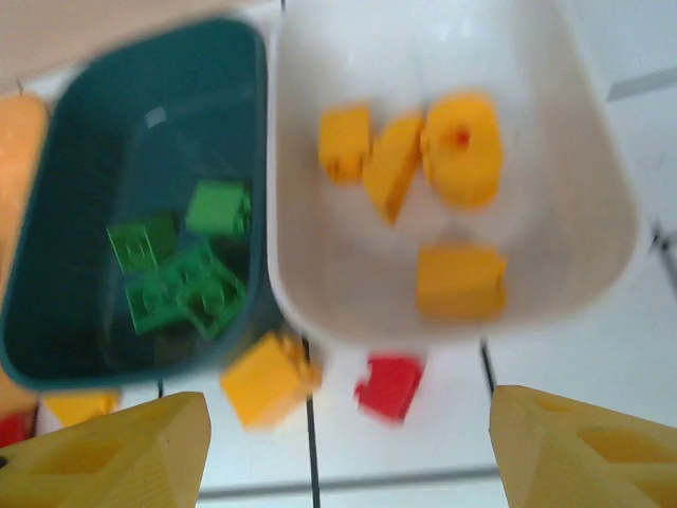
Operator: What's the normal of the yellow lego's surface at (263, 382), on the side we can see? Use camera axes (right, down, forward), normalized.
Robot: x=-0.27, y=-0.31, z=-0.91
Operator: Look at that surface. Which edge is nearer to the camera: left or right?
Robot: right
